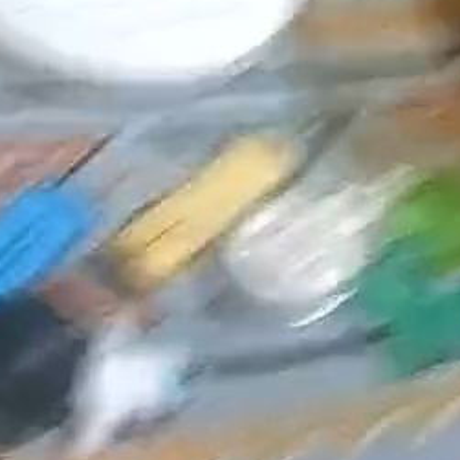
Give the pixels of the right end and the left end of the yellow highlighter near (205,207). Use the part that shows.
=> (286,136) and (122,276)
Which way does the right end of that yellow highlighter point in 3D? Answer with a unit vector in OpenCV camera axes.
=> x=0.59, y=-0.55, z=0.59
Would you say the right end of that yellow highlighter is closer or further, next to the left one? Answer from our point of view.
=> Further
